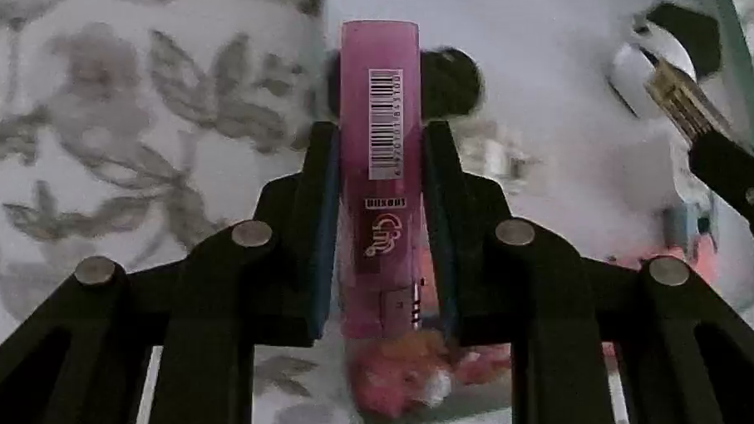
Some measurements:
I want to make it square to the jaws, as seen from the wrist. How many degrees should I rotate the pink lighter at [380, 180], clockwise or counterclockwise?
Turn it counterclockwise by 2°
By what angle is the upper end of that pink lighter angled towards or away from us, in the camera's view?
Towards us by 3°
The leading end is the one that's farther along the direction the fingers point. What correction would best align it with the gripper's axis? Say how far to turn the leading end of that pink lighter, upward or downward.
Turn it downward by 58°
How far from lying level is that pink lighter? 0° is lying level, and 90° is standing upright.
10°
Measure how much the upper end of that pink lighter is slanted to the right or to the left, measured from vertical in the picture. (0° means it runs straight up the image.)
To the right by 2°
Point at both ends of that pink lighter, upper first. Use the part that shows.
[385, 21] and [375, 338]
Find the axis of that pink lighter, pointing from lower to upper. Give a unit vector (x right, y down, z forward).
x=0.03, y=-0.99, z=-0.10
